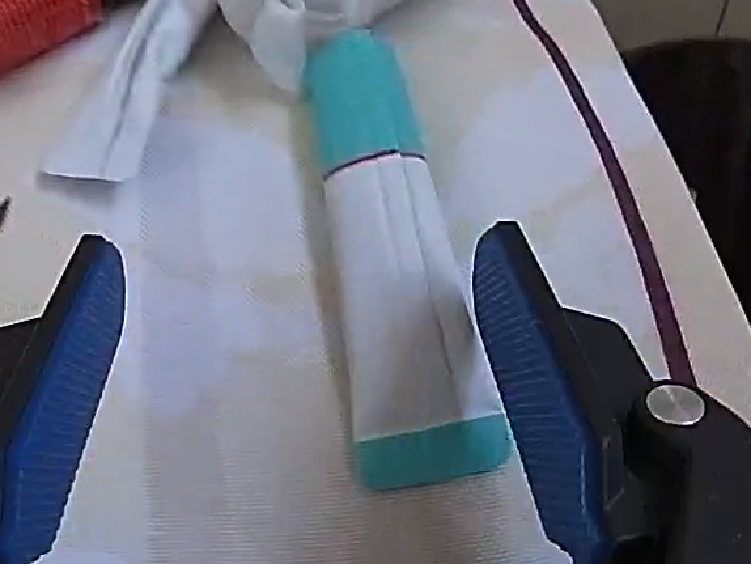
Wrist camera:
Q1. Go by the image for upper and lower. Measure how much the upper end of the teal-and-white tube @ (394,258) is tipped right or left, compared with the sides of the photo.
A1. Left by 11°.

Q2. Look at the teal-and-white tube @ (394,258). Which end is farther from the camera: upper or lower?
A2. Upper.

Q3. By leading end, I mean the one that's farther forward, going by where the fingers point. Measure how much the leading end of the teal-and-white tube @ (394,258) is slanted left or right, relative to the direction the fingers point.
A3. Left by 7°.

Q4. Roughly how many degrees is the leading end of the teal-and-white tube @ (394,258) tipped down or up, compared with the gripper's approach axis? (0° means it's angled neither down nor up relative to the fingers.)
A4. Up by 33°.

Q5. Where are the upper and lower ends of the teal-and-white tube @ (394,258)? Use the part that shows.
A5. (347,31) and (437,484)

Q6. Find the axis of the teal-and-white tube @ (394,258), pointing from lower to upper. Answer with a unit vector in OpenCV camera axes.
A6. (-0.16, -0.89, 0.42)

